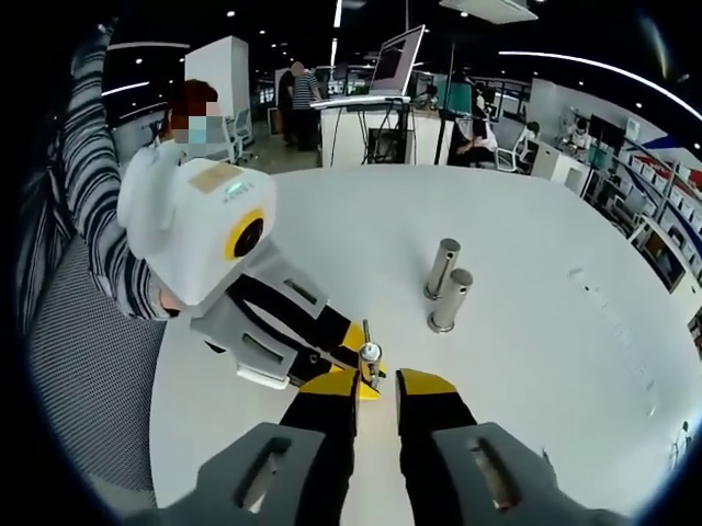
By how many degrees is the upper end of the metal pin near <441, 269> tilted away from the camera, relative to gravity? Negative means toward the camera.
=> 2
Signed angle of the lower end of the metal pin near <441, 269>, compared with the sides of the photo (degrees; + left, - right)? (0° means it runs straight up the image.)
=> 22
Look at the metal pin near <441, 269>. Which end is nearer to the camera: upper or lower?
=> upper
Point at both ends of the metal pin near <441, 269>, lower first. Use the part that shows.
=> <429, 298> and <453, 239>
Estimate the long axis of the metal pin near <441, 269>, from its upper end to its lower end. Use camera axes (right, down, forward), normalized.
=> (-0.04, 0.74, 0.67)
